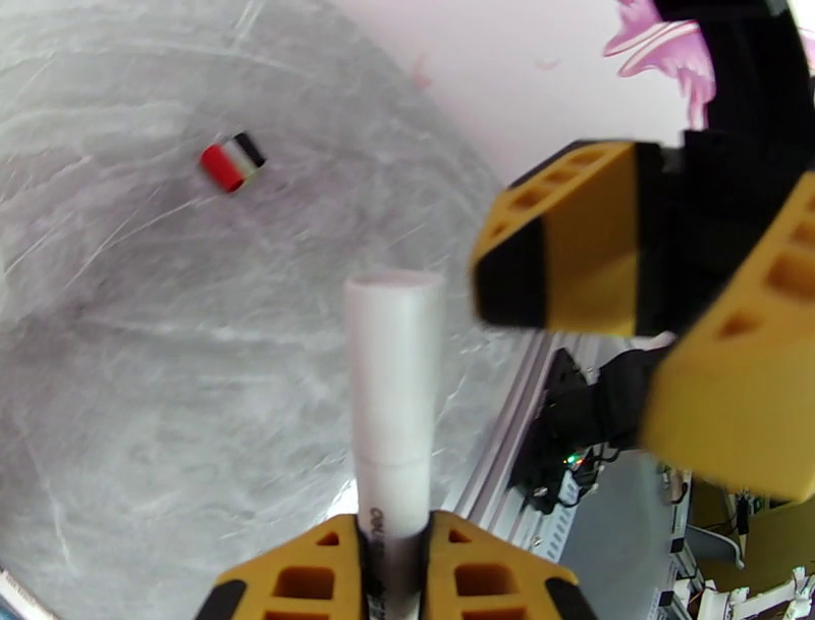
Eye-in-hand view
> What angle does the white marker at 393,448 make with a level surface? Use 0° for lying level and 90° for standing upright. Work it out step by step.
Ends: lower 391,619; upper 396,270
Axis, upper to lower (right, down, forward): (-0.02, 0.97, 0.26)
Up: (0.61, -0.36, -0.70)
Result: 33°
